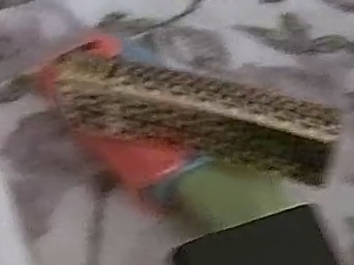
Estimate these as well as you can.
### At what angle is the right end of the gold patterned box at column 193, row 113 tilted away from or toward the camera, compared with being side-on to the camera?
7° toward

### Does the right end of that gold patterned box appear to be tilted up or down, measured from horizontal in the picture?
down

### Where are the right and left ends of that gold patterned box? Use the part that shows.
column 336, row 152 and column 47, row 85

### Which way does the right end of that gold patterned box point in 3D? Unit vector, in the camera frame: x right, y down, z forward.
(0.97, 0.21, -0.13)

